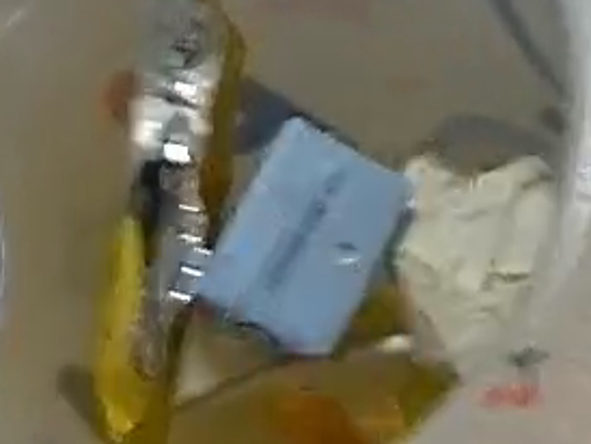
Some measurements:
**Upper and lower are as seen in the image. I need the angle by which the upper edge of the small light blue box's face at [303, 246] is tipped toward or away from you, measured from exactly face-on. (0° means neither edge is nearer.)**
9° away from me

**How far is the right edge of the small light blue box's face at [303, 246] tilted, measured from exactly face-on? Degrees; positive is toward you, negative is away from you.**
0

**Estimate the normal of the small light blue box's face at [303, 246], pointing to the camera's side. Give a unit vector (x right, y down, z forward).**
[-0.01, -0.17, -0.99]

